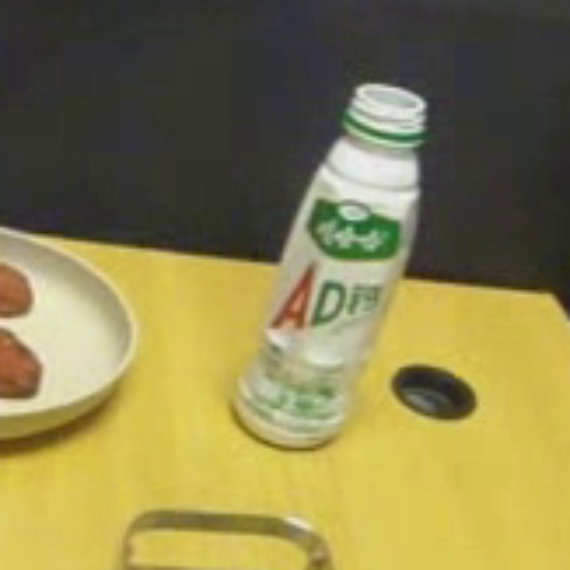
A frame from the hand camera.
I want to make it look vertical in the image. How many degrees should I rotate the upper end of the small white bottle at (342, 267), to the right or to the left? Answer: Turn it 17° left.
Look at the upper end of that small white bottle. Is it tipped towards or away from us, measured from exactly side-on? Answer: Towards.
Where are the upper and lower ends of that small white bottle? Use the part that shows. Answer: (389, 85) and (278, 444)
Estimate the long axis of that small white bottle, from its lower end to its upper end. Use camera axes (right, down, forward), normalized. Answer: x=0.25, y=-0.91, z=-0.33
